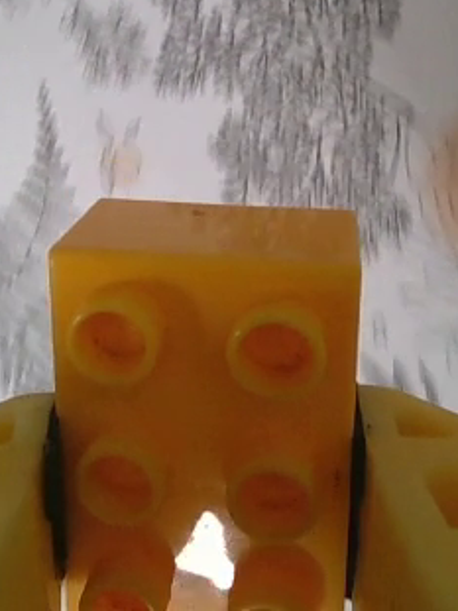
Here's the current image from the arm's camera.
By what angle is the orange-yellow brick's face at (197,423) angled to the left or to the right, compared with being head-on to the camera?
left by 8°

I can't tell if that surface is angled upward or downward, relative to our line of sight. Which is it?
down

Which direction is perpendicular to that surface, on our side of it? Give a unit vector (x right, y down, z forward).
[-0.08, 0.33, -0.94]

